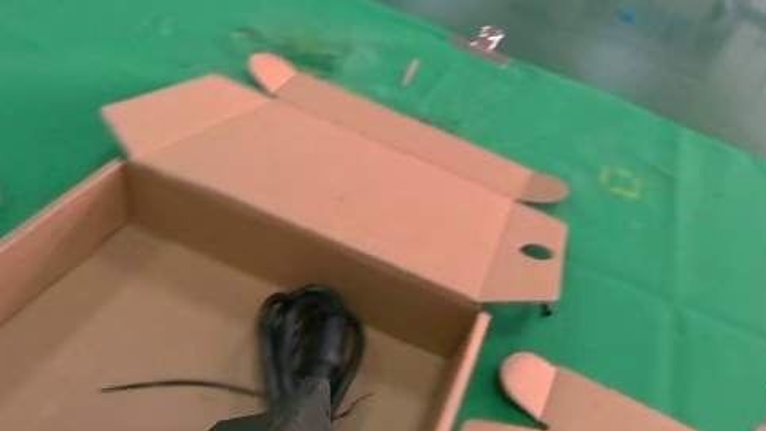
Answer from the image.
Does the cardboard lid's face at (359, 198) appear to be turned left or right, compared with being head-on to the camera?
Right.
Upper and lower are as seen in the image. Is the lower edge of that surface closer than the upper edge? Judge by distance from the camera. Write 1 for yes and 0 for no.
1
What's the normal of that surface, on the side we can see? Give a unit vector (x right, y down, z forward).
x=0.28, y=-0.85, z=-0.44
